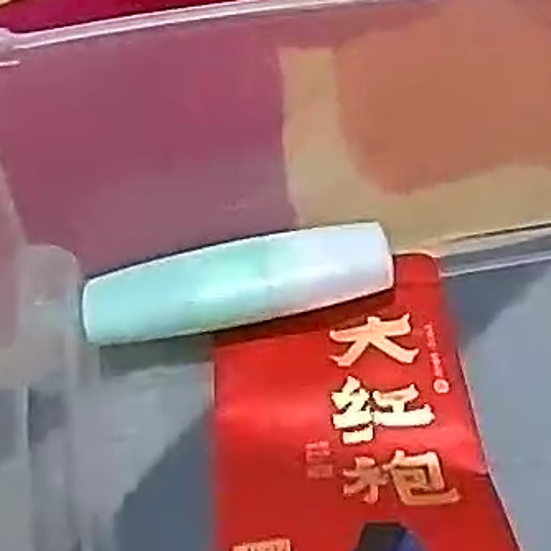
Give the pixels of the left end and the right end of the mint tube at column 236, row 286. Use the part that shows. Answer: column 81, row 321 and column 393, row 252
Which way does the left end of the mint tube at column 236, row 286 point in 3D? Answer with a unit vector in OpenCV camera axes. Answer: [-0.98, 0.21, -0.04]
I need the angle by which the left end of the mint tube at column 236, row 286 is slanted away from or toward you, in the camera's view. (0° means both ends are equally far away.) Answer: 0°
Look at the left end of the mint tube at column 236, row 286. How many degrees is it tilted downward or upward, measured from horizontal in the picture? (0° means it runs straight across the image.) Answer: 12° downward
